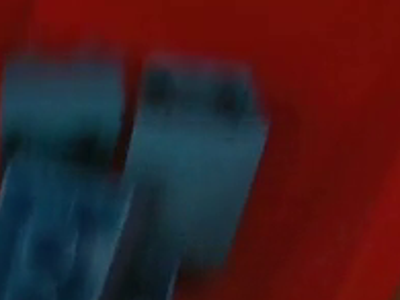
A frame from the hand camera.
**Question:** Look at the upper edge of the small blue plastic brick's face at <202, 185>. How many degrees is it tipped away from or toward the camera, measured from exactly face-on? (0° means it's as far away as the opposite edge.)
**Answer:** 23 deg toward.

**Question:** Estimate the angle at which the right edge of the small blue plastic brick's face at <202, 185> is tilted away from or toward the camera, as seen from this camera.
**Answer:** 3 deg away.

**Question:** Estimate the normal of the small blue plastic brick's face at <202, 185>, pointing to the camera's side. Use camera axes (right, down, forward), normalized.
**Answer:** x=0.04, y=0.36, z=-0.93

